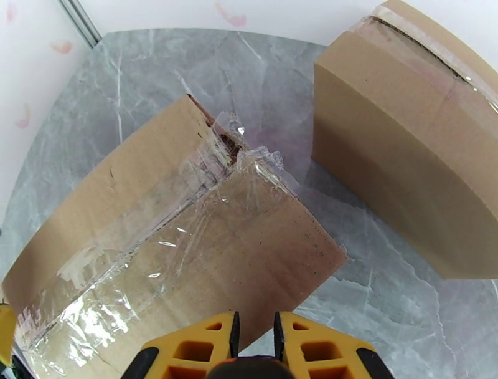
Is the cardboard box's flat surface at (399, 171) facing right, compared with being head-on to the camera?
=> nope
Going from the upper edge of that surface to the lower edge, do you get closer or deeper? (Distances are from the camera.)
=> deeper
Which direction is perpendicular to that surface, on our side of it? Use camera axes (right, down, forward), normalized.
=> (-0.69, 0.73, -0.07)
